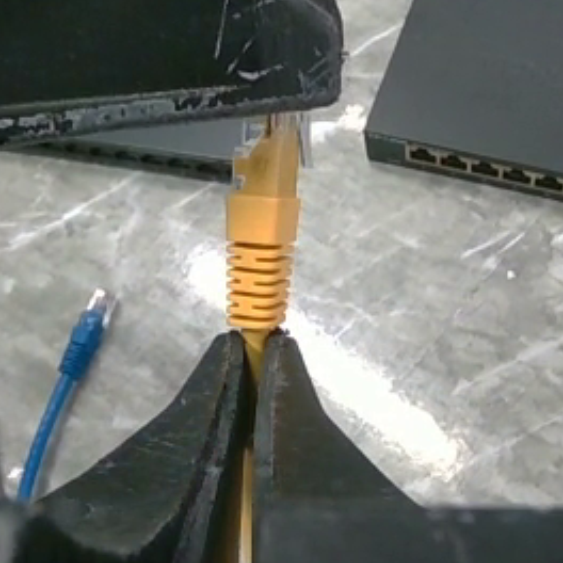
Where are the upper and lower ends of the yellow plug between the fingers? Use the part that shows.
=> (272,112) and (247,379)
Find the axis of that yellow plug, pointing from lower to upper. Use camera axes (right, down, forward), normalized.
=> x=0.09, y=-0.99, z=-0.13
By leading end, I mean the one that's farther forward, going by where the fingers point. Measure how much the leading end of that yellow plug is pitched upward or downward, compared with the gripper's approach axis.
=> Upward by 45°.
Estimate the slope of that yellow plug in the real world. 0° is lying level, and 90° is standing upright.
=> 30°.
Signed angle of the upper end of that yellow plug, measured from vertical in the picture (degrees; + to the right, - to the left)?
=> 5
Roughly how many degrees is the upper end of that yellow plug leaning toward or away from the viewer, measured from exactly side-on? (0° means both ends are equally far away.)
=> Toward the viewer by 5°.
